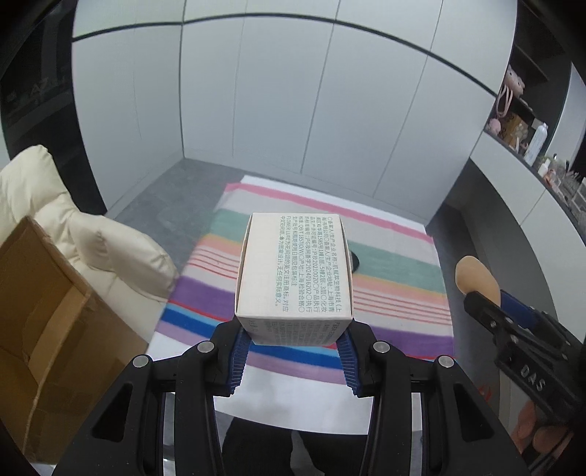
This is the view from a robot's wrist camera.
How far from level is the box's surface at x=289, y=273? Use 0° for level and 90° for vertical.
12 degrees
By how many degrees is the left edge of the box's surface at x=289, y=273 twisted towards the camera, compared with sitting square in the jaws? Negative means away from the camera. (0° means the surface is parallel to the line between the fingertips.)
-1
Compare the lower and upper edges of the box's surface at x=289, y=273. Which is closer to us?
the lower edge
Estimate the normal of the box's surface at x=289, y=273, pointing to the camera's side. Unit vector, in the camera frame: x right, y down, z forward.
[0.00, -0.57, -0.82]
